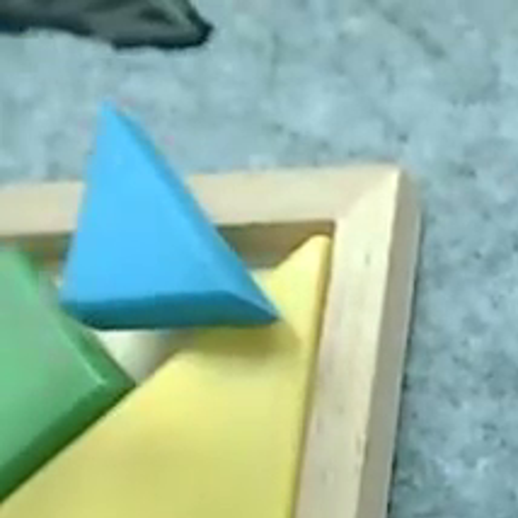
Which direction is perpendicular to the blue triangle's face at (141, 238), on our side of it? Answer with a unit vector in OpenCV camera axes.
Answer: (-0.55, -0.35, -0.76)
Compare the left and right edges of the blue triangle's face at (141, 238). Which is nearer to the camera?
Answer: right
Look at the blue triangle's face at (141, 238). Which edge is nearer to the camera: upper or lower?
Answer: lower
